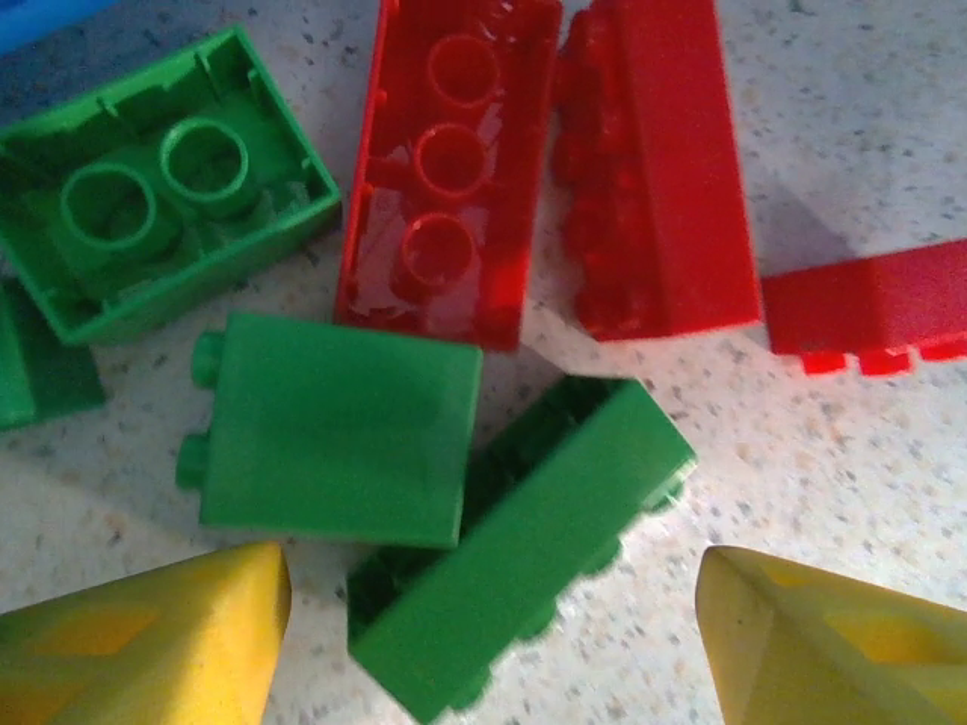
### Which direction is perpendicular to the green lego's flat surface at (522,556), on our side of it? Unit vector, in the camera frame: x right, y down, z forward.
x=0.21, y=-0.01, z=-0.98

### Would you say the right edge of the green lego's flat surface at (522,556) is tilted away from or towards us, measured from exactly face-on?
Away

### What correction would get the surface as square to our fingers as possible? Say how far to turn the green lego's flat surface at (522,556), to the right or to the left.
Turn it 15 degrees left

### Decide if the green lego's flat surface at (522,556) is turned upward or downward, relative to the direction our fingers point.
Up

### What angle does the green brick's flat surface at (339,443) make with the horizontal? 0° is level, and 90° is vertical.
1 degree

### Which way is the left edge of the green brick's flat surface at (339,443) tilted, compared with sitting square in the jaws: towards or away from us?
Towards

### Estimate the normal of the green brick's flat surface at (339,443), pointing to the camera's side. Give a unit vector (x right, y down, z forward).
x=0.21, y=0.00, z=-0.98

